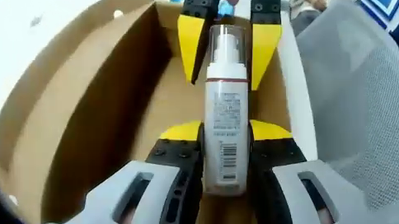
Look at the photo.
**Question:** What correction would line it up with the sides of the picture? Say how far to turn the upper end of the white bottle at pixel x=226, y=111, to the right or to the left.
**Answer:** 0°

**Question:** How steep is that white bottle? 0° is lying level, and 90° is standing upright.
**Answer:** 25°

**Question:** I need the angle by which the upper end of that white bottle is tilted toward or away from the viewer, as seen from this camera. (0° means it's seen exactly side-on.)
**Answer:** 4° away from the viewer

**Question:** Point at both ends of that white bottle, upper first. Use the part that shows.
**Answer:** x=226, y=25 and x=225, y=195

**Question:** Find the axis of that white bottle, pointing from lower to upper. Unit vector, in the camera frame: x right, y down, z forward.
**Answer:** x=0.04, y=-1.00, z=0.05

